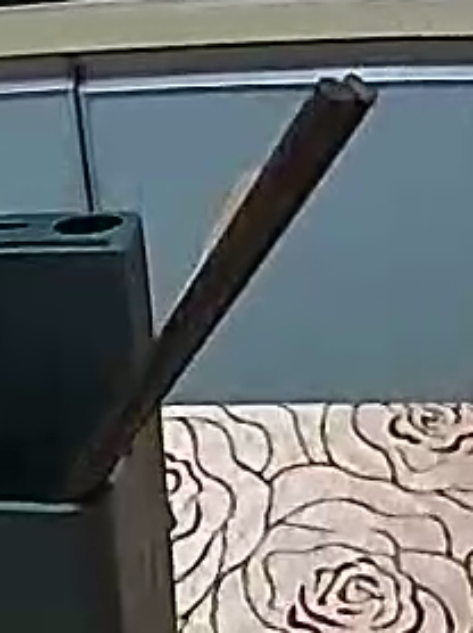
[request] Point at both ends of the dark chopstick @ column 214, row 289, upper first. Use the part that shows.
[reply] column 354, row 75 and column 68, row 500
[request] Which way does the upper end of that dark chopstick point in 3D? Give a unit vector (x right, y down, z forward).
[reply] (0.45, -0.62, -0.64)
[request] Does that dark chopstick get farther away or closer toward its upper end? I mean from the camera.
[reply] closer
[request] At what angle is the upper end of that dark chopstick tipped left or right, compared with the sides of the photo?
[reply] right by 34°
